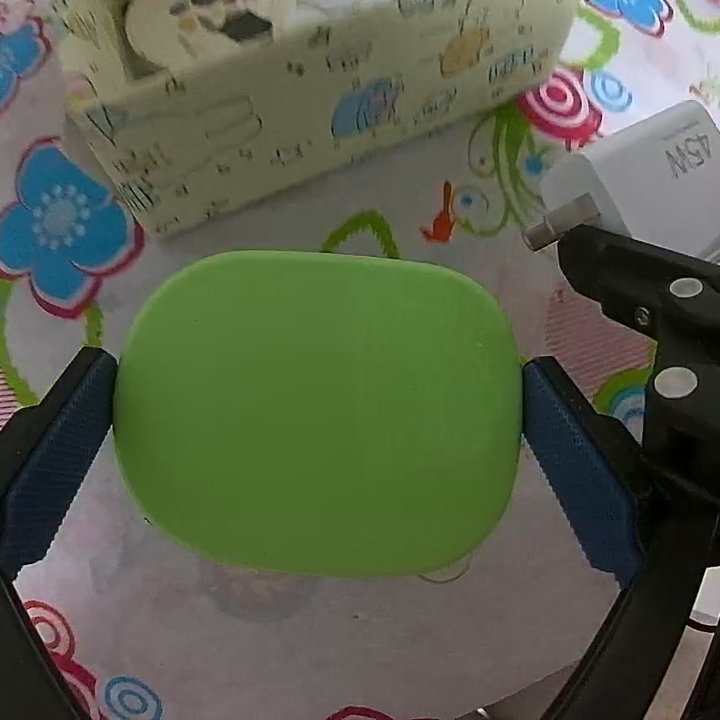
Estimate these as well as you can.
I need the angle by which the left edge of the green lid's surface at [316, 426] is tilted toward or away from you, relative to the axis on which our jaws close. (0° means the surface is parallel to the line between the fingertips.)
0°

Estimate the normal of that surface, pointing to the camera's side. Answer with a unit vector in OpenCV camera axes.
x=0.09, y=-0.05, z=-0.99

